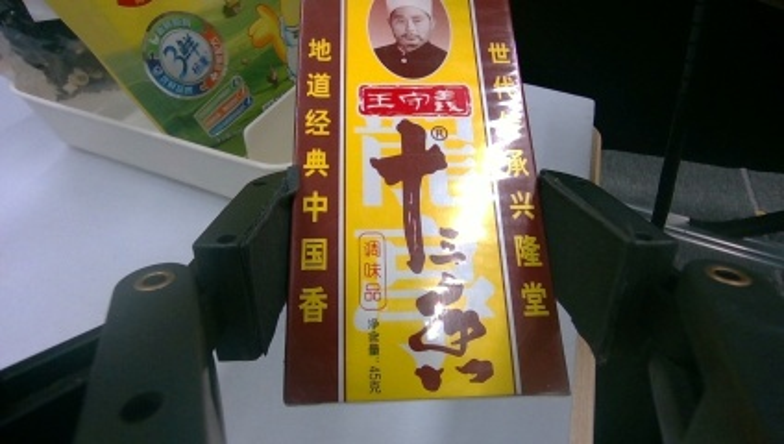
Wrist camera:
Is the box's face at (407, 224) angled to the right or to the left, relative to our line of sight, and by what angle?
7° right
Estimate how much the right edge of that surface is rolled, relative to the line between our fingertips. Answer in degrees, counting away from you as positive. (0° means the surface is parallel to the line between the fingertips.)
4
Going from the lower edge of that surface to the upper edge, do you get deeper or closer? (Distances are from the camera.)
deeper
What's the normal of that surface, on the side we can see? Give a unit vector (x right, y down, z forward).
(0.07, -0.31, -0.95)
